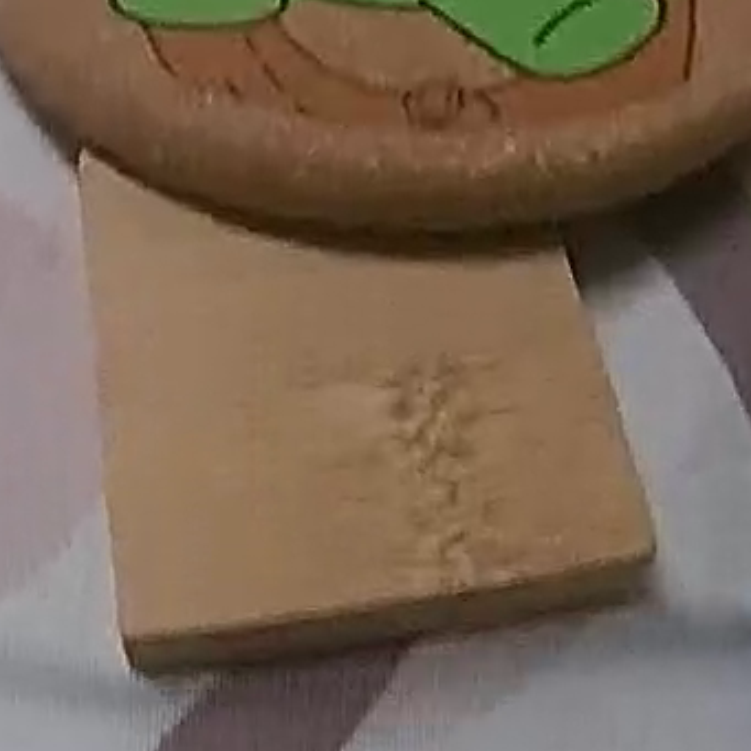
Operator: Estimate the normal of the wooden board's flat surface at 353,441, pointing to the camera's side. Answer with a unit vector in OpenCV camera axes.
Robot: [0.02, -0.50, -0.86]
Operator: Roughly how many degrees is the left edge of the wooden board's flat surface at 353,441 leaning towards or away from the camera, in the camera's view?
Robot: 1 deg towards
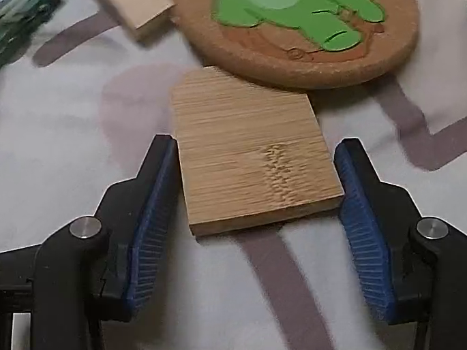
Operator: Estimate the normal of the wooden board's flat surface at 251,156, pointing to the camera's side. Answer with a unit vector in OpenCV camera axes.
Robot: [-0.03, -0.46, -0.89]
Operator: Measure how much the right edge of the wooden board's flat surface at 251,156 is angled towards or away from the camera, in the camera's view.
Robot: 0 deg
